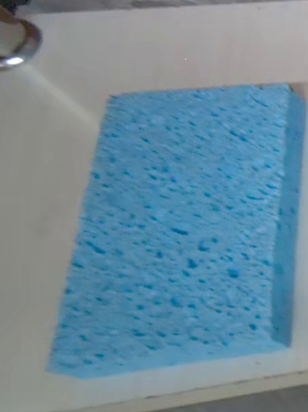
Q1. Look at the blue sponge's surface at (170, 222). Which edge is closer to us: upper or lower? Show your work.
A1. Normal (right, down, forward): (-0.60, -0.46, -0.66)
Result: lower

